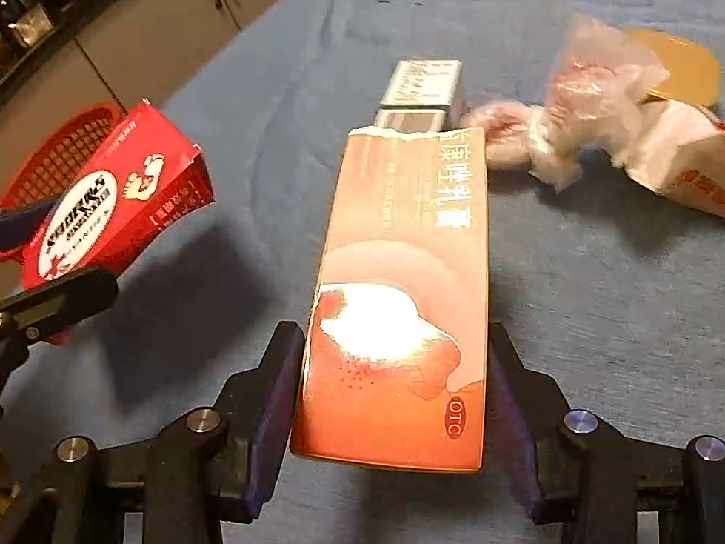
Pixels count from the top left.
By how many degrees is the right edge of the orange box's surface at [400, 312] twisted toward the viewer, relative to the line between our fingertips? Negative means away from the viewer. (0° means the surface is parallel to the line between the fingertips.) 10
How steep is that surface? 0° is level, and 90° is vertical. 10°
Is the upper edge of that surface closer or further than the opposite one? further
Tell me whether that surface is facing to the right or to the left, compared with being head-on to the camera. to the left
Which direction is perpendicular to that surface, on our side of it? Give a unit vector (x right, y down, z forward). [-0.22, -0.39, -0.89]
